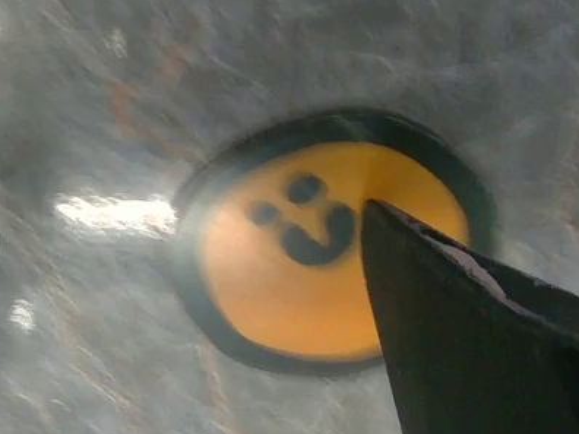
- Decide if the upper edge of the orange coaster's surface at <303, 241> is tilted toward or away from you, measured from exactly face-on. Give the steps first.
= Normal (right, down, forward): (0.06, 0.65, -0.76)
Result: Toward.
